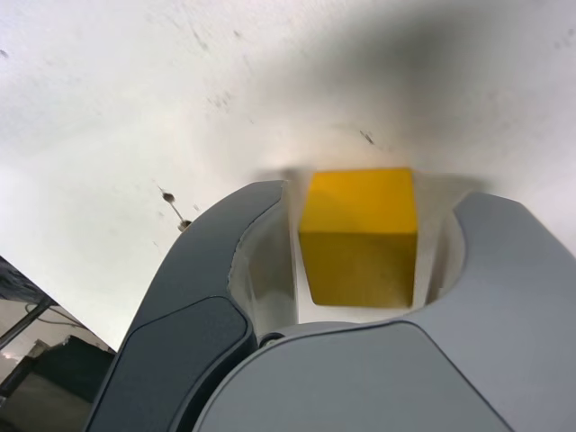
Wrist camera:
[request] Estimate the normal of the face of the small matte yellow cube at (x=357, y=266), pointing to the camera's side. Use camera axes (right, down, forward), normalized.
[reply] (-0.21, 0.56, -0.81)
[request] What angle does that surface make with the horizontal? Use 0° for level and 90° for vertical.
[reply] 5 degrees
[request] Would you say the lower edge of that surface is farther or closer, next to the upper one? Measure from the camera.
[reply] farther
